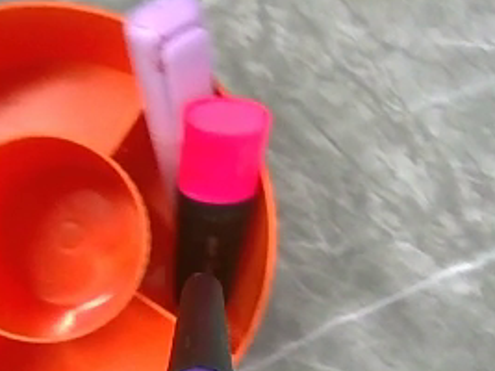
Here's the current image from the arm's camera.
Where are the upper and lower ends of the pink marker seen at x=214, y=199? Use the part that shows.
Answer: x=231, y=96 and x=199, y=299
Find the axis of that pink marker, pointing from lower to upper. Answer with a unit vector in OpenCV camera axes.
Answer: (0.16, -0.81, -0.57)
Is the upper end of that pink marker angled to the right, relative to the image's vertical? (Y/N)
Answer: Y
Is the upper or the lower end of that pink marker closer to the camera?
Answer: Upper.
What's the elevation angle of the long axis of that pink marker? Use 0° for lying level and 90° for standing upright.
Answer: 36 degrees.
